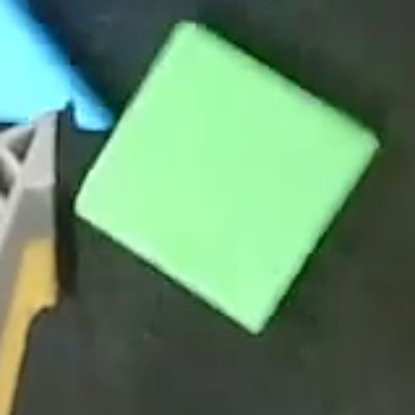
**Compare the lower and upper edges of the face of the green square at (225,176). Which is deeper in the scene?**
The lower edge

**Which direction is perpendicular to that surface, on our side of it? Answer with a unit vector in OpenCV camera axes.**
x=-0.12, y=0.21, z=-0.97

